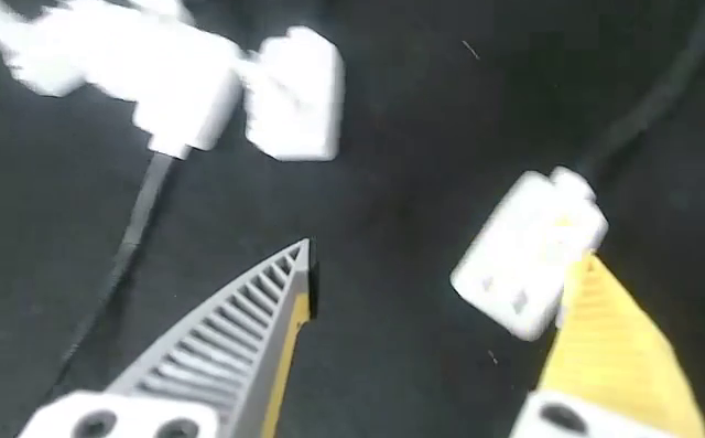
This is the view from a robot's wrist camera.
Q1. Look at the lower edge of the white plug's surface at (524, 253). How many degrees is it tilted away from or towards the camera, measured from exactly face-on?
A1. Towards by 5°

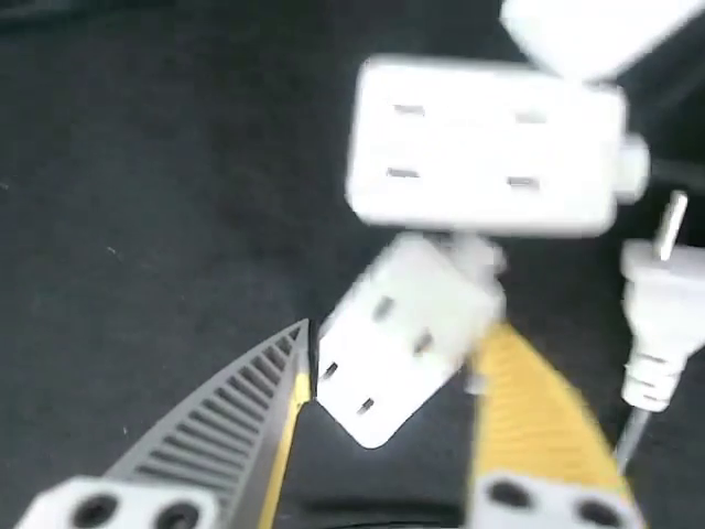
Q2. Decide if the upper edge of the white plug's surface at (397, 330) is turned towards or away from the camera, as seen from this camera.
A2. Towards

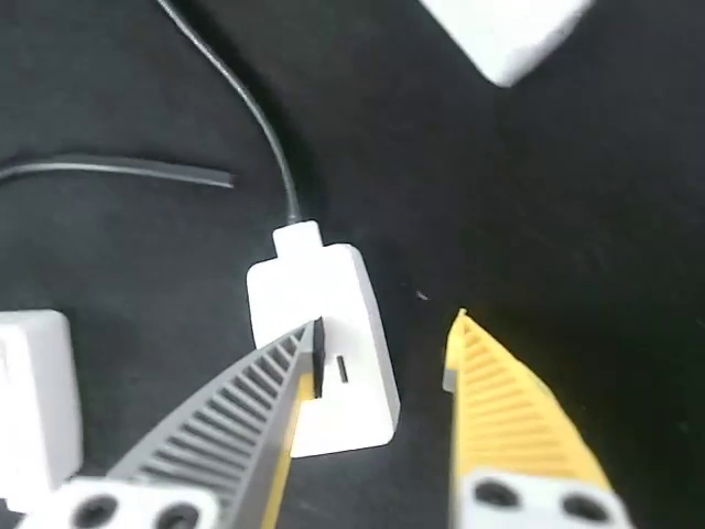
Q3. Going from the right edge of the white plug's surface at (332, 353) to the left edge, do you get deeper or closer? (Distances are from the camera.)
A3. Deeper

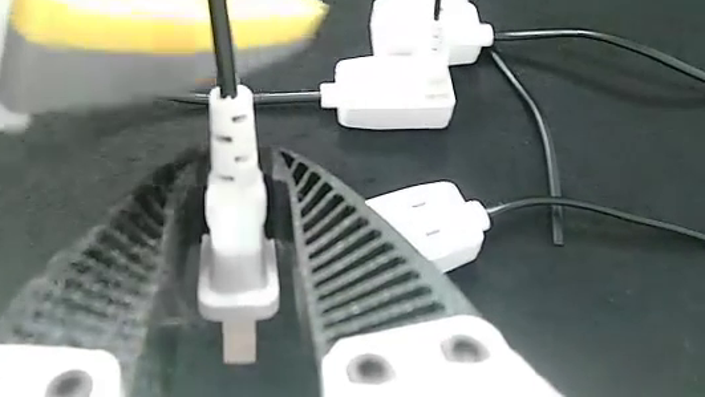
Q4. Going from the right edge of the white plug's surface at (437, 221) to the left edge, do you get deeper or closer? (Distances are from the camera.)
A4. Closer

